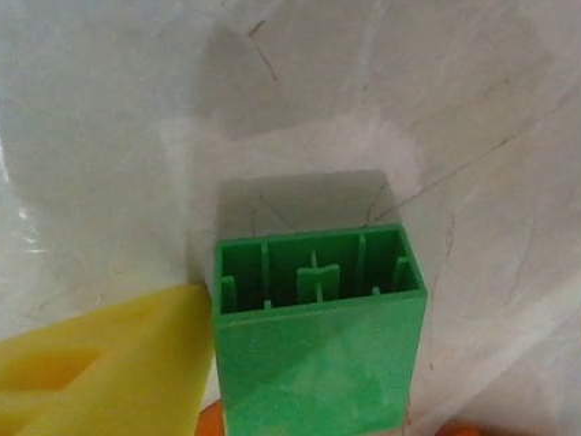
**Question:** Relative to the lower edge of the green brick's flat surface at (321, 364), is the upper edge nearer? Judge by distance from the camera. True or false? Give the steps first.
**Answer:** Normal (right, down, forward): x=0.06, y=0.66, z=-0.75
Result: true

